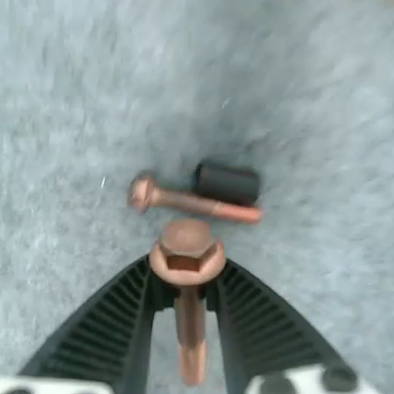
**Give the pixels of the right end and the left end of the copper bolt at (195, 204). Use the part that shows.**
(261, 218) and (129, 190)

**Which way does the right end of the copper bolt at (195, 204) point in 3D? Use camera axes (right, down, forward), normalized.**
[0.92, 0.21, 0.33]

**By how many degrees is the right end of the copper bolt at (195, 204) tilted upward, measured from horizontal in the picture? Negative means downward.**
-12

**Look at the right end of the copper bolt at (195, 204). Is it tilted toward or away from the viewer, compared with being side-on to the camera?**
Away from the viewer

